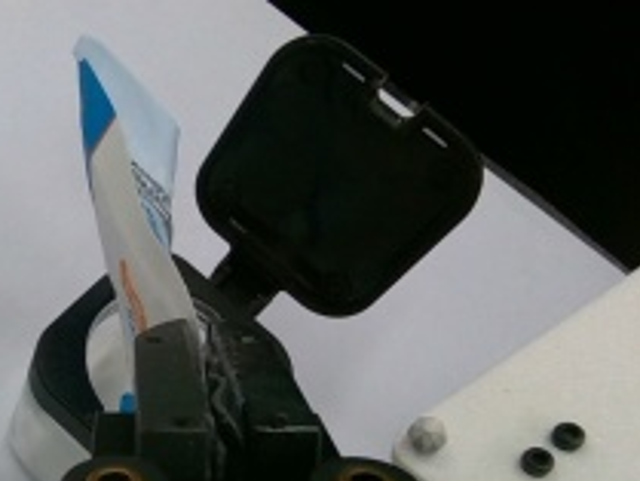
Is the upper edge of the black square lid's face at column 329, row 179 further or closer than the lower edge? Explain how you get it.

Normal (right, down, forward): [-0.29, 0.33, -0.90]
Result: Closer.

